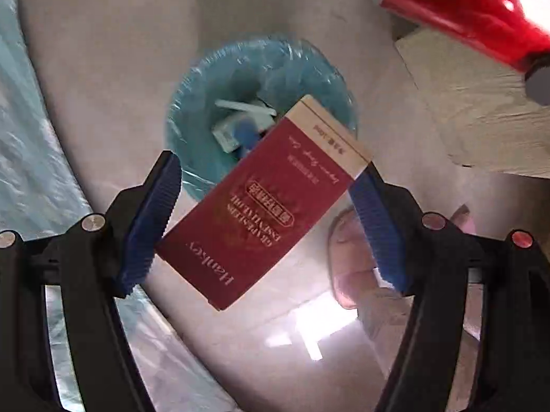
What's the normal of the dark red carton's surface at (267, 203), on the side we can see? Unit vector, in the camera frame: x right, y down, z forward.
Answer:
[0.08, 0.09, -0.99]
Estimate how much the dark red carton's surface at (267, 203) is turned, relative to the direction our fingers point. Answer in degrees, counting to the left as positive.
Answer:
-3
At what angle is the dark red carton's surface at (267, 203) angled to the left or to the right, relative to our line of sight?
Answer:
3° right
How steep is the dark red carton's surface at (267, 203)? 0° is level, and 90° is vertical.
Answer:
10°
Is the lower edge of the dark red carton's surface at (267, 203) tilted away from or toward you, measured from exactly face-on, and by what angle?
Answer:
5° away
